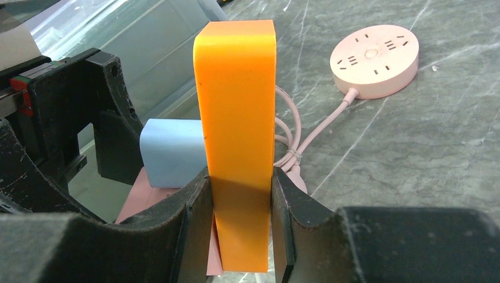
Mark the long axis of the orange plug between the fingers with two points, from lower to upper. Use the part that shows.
<246, 273> and <229, 21>

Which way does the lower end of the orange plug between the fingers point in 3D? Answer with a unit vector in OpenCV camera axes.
x=0.03, y=0.84, z=0.54

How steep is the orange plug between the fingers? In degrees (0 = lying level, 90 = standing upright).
57°

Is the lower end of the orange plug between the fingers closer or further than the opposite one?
Further

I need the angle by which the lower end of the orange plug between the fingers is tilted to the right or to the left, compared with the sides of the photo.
To the right by 4°

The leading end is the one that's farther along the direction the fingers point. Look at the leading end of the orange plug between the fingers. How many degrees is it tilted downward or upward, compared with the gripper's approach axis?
Upward by 73°

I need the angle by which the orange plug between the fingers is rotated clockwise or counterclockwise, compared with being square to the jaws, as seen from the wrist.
Counterclockwise by 1°

